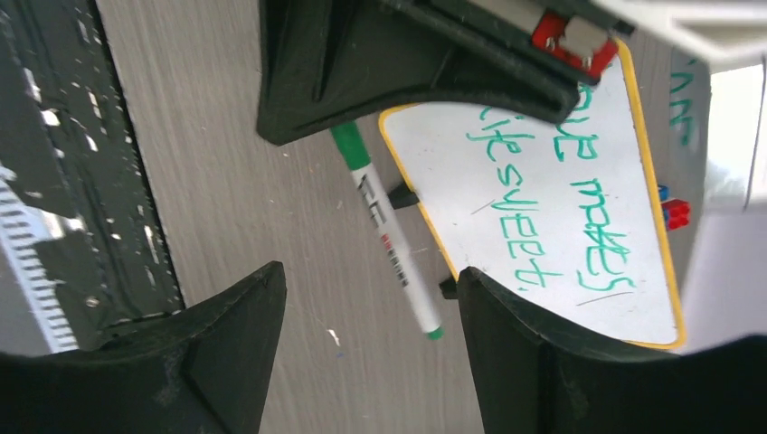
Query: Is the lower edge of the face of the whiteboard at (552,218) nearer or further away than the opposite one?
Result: further away
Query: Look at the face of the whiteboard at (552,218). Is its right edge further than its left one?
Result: no
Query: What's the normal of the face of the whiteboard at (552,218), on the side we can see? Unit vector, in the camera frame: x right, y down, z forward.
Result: x=-0.51, y=0.59, z=-0.63
